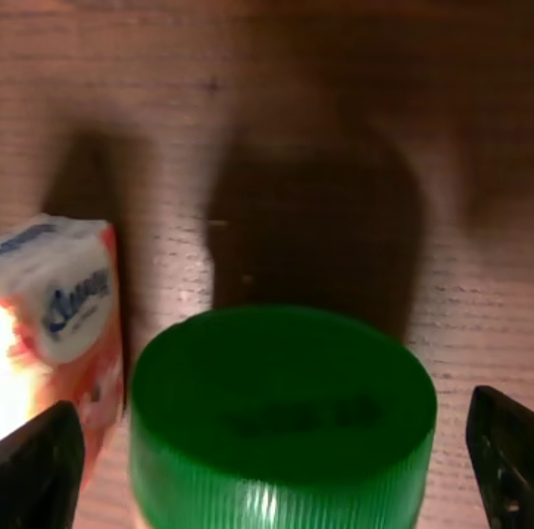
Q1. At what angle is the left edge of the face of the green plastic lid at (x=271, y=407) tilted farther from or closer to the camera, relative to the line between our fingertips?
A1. 4° closer to the camera

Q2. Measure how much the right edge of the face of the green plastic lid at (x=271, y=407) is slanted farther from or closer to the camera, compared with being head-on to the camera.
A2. 7° farther from the camera

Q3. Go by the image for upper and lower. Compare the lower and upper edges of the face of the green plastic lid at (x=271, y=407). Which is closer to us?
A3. the lower edge

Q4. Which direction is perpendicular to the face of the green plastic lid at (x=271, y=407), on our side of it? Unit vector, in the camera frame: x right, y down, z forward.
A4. x=0.08, y=-0.88, z=-0.46

